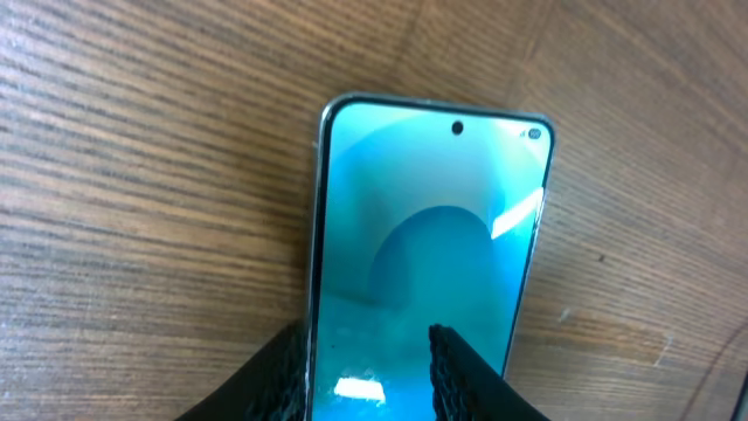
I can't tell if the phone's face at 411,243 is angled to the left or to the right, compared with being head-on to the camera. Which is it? Right.
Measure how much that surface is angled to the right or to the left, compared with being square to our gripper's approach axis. 21 degrees right.
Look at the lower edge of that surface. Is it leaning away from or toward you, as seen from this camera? Away.
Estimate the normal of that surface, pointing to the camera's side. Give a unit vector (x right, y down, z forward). [0.35, 0.24, -0.90]
